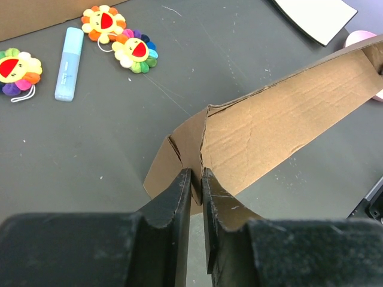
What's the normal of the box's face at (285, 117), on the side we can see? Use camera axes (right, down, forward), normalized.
x=0.28, y=-0.28, z=-0.92

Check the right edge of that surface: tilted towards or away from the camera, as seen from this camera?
away

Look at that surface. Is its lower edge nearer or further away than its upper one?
nearer

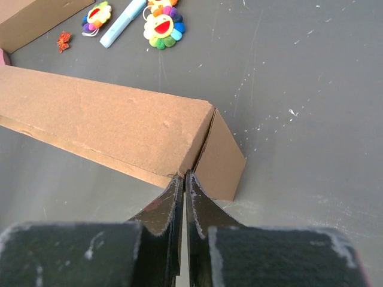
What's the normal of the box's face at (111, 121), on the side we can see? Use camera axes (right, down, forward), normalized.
x=-0.24, y=-0.47, z=-0.85

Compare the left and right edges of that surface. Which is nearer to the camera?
right

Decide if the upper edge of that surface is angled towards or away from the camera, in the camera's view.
away

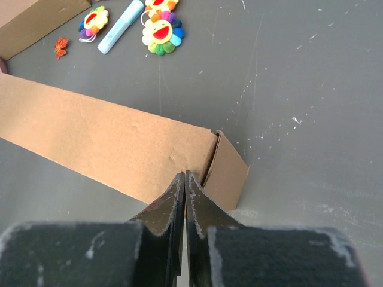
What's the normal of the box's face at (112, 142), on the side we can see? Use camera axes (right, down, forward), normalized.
x=-0.27, y=-0.31, z=-0.91

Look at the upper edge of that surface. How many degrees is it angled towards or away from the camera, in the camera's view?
away by 22 degrees

